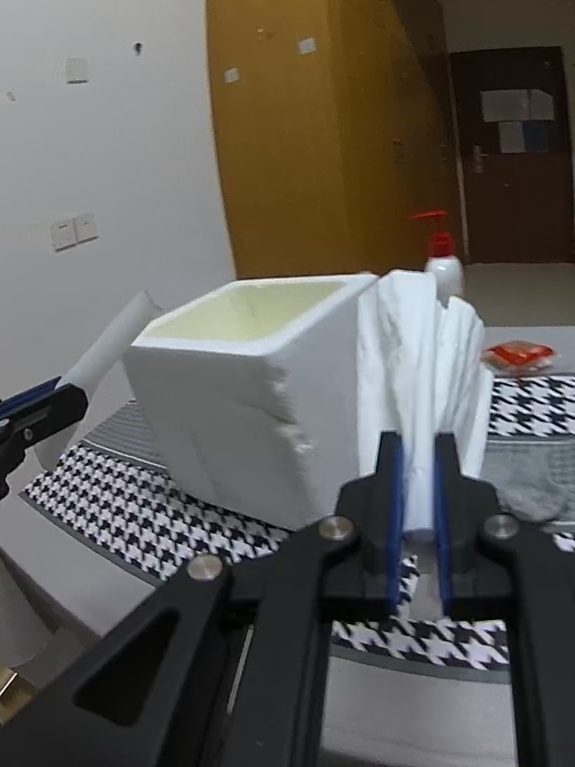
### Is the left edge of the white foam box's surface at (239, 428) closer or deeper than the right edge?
deeper

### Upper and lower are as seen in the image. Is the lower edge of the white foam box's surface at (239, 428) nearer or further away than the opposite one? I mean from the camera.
further away

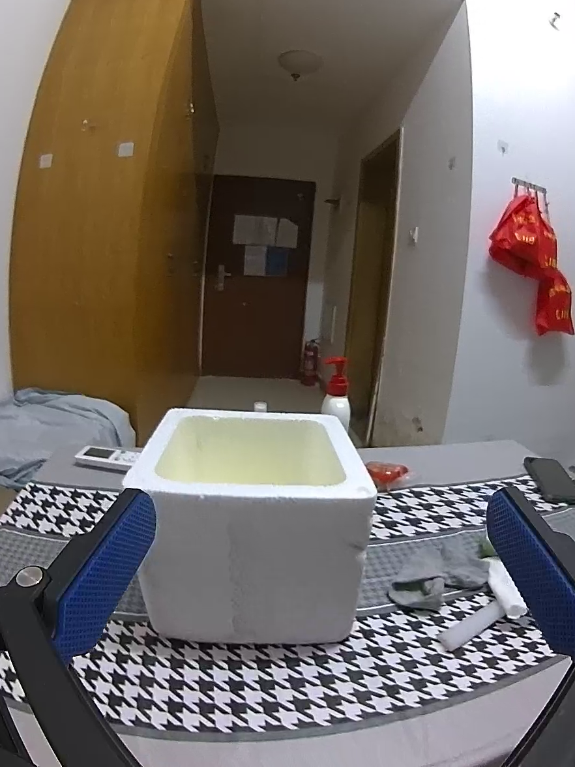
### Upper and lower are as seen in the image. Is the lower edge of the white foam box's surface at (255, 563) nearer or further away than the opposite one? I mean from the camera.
further away

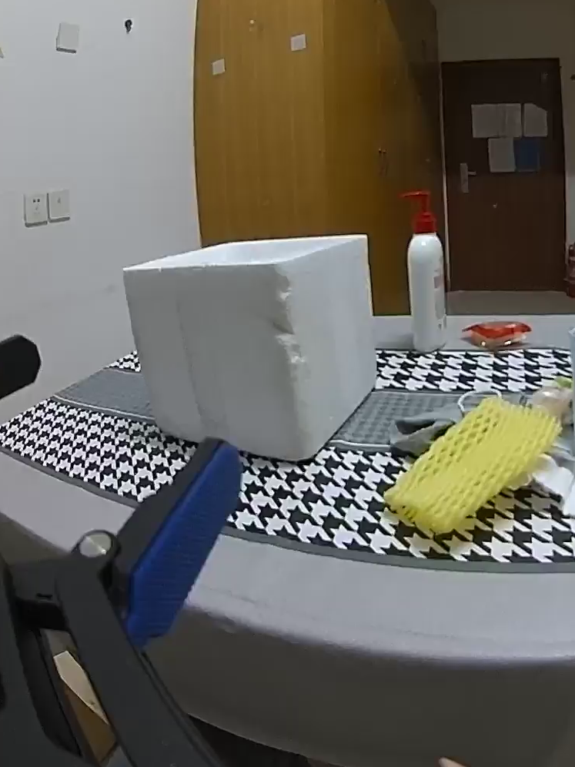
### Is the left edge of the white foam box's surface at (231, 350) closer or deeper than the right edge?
deeper

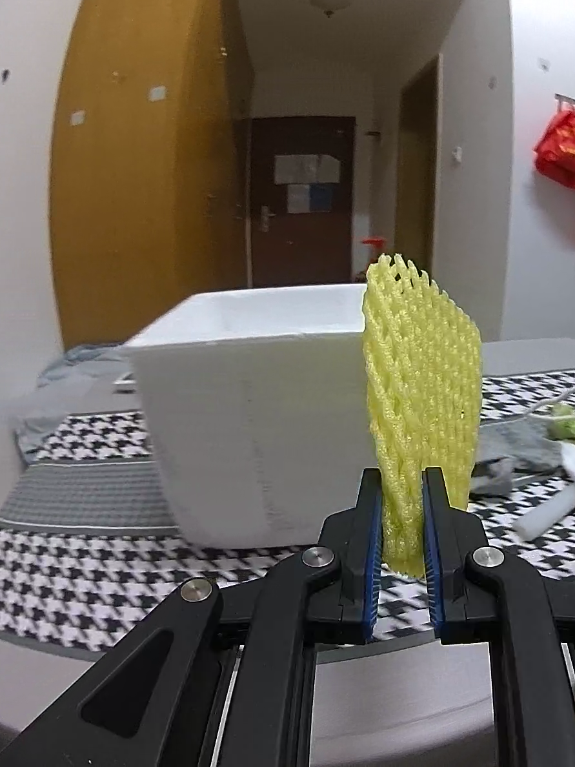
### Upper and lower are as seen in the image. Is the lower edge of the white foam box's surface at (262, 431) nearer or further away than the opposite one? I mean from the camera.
further away

